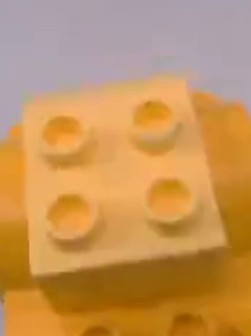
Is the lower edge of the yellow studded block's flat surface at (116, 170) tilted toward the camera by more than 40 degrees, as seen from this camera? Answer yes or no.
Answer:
no
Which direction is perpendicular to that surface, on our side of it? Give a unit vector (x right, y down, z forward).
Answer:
(-0.09, -0.50, -0.86)
